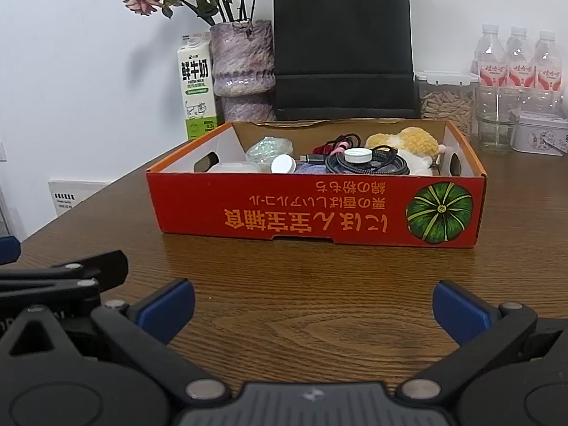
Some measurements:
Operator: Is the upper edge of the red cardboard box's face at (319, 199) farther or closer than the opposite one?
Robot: Closer
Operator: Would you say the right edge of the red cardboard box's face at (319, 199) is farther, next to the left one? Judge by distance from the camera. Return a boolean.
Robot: False
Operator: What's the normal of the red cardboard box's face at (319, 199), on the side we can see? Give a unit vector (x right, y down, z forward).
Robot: (-0.26, 0.48, -0.84)
